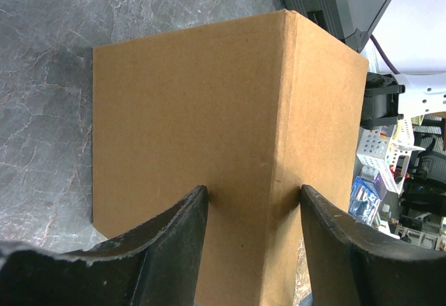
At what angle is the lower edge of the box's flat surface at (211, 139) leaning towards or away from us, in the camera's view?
away from us by 3 degrees

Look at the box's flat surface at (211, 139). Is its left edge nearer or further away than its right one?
further away

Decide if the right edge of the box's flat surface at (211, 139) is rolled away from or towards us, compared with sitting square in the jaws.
towards us

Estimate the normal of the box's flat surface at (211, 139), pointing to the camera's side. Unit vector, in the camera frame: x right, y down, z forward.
[-0.71, 0.07, -0.70]

